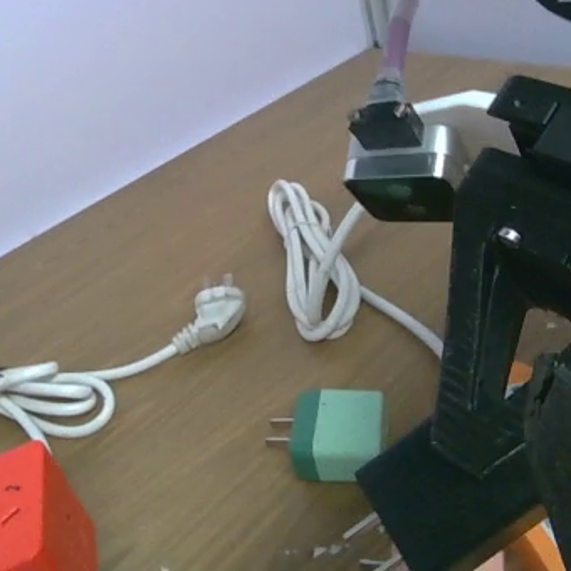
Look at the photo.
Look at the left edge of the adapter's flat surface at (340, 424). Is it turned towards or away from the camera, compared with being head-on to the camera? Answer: away
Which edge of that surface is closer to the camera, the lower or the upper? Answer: lower
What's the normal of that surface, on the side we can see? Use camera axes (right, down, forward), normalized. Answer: [-0.21, -0.75, -0.63]
